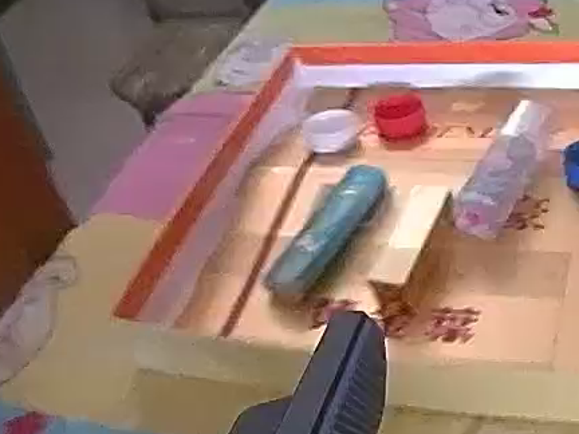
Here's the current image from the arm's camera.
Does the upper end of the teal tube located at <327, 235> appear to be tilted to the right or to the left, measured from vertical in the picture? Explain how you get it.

Ends: upper <380, 168>; lower <275, 302>
Result: right

